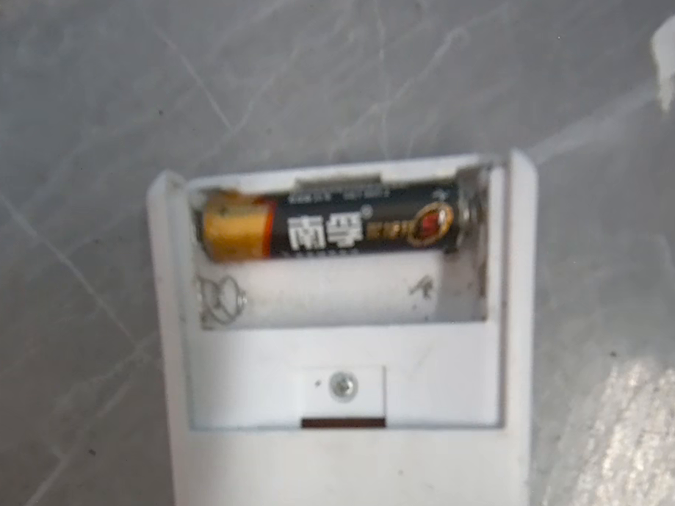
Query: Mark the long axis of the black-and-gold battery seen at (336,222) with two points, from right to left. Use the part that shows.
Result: (473,211) and (197,232)
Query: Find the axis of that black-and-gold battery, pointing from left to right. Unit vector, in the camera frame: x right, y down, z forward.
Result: x=0.98, y=-0.07, z=-0.18
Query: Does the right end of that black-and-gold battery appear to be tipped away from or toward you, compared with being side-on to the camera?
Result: toward me
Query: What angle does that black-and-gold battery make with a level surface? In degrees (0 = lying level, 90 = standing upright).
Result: 4°
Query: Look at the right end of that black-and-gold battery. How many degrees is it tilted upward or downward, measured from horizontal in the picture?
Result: upward by 4°
